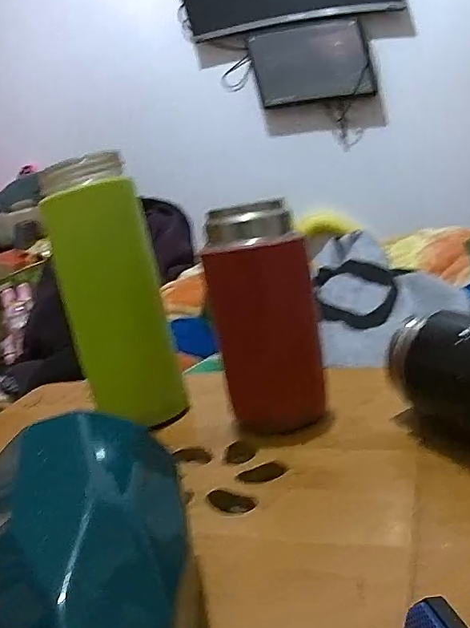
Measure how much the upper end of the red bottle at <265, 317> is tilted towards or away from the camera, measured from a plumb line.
Away from the camera by 1 deg
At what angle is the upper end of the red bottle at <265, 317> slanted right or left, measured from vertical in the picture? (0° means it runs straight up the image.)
Left by 10 deg
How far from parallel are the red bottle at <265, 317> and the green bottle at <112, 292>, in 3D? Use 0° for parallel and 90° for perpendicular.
0 deg
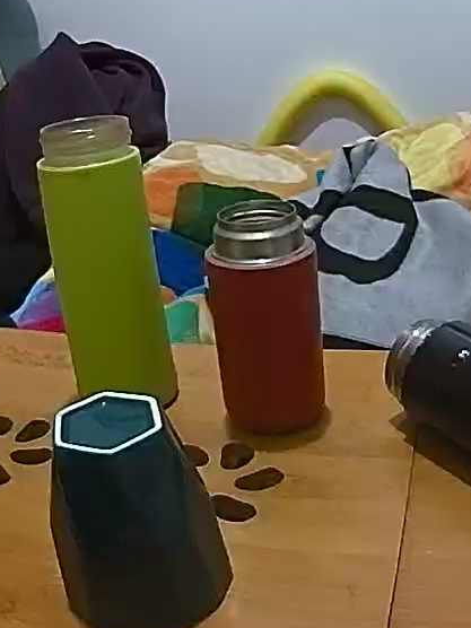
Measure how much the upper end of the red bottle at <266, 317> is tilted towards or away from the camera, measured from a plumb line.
Away from the camera by 4 deg
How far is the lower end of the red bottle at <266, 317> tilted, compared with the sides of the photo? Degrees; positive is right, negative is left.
7
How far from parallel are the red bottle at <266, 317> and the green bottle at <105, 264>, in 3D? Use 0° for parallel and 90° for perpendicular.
3 deg
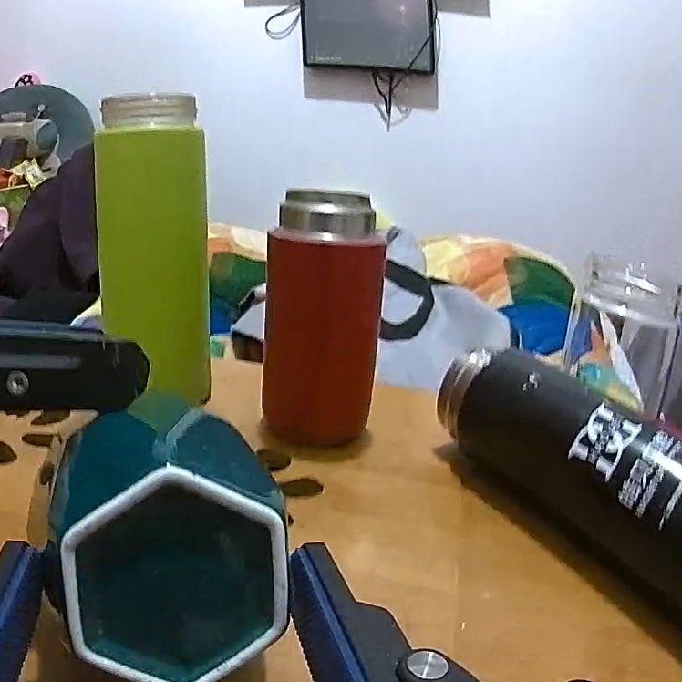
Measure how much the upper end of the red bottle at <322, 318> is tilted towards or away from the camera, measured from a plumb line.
Away from the camera by 1 deg
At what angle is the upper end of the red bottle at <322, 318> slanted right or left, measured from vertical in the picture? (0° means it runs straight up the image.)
Right by 3 deg
